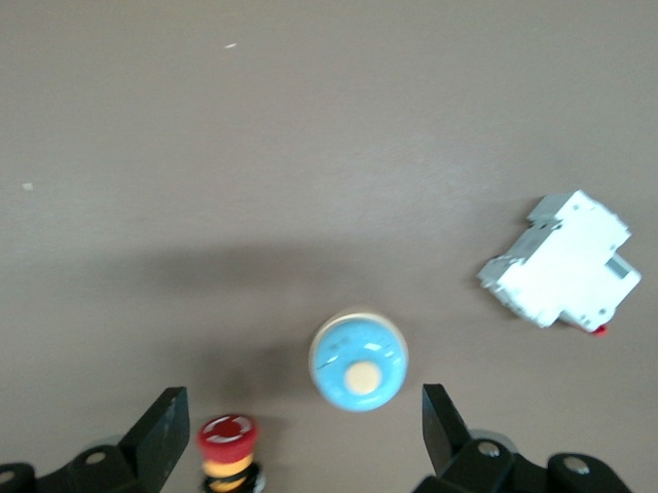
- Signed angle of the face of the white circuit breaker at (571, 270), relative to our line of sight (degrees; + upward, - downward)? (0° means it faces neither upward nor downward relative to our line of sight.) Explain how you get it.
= Normal (right, down, forward): [-0.01, 0.05, -1.00]
Result: -7
